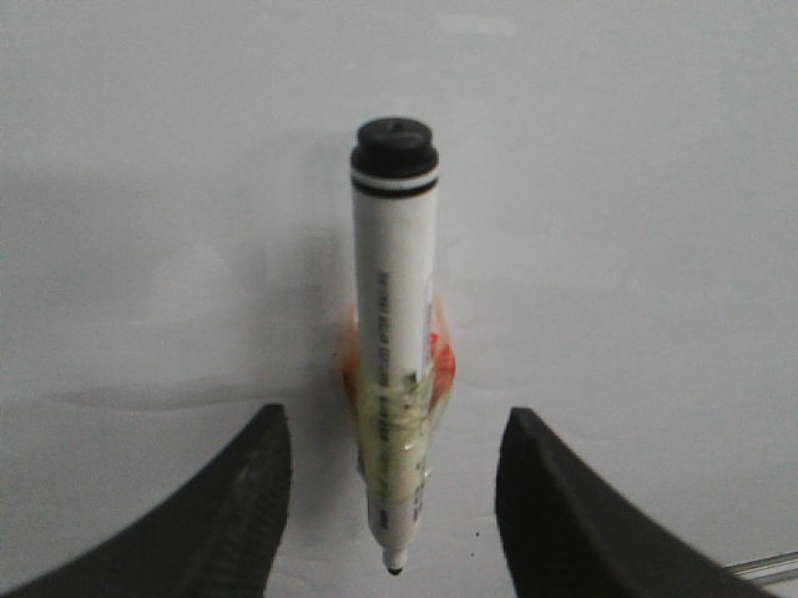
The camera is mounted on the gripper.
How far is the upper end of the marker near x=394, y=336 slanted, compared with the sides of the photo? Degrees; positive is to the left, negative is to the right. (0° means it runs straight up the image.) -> 1
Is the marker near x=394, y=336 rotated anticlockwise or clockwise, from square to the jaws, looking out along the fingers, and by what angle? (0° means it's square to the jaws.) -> anticlockwise by 3°
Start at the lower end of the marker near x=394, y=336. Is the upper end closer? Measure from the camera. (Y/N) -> Y
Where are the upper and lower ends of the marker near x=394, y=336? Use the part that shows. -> x=391, y=117 and x=398, y=573
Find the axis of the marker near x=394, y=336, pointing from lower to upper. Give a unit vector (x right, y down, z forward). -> x=-0.01, y=-0.80, z=-0.60
